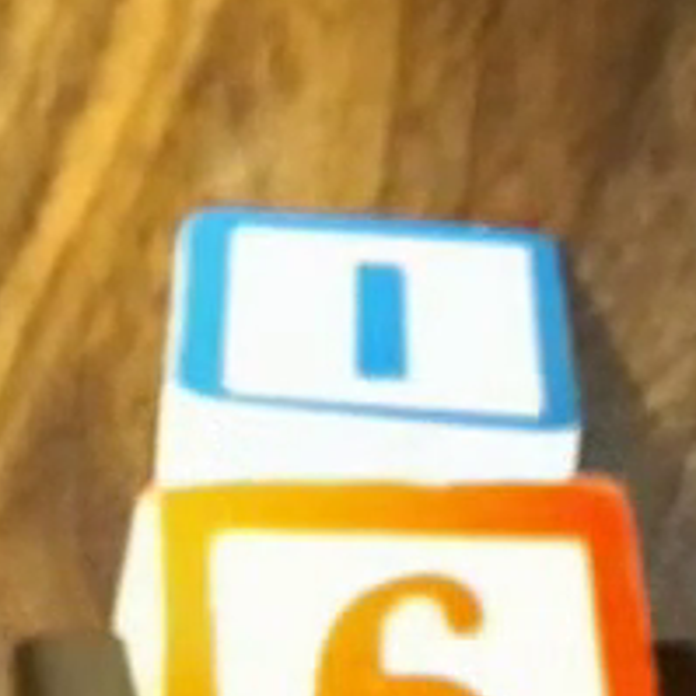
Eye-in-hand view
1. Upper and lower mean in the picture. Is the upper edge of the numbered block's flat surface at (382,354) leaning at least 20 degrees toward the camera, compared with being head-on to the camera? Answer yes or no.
No.
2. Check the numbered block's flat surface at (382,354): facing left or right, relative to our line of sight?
Right.
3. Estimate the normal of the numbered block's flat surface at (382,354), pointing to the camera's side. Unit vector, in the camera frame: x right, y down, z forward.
(0.15, -0.65, -0.74)
